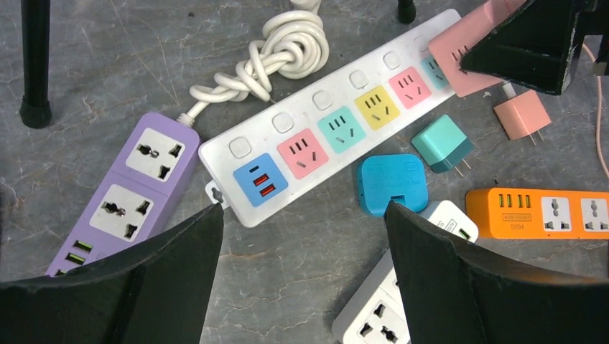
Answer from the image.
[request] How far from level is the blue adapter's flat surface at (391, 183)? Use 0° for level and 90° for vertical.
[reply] 1 degree
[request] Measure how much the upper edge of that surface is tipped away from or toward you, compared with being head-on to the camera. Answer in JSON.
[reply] {"direction": "away", "degrees": 8}
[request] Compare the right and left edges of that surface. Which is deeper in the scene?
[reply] right
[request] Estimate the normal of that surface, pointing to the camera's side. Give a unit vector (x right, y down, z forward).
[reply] [0.18, -0.16, -0.97]
